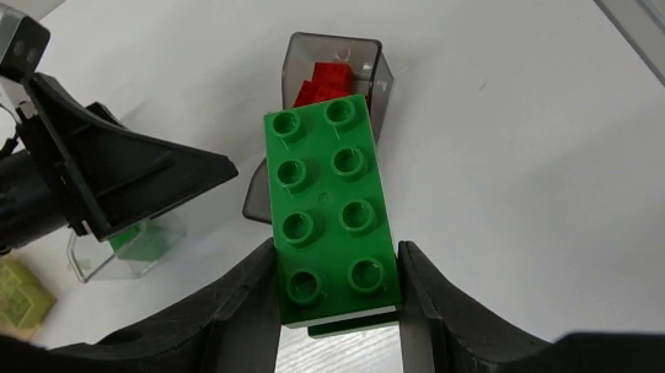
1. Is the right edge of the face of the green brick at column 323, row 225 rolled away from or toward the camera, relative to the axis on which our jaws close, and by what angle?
6° toward the camera
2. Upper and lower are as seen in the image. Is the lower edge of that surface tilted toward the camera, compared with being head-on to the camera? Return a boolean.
true
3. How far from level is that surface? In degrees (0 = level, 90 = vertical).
13°
